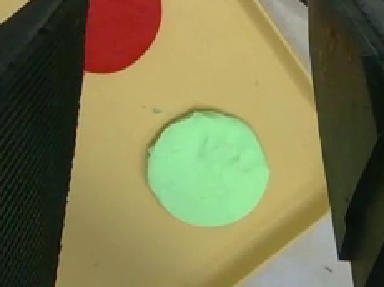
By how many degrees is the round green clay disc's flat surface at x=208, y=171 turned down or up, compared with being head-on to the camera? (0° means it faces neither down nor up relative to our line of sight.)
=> 29° down
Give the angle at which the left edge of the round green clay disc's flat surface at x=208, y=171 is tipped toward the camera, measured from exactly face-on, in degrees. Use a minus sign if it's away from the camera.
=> 14
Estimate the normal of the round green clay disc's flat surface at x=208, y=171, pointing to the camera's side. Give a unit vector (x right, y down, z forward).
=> [0.19, 0.44, -0.88]
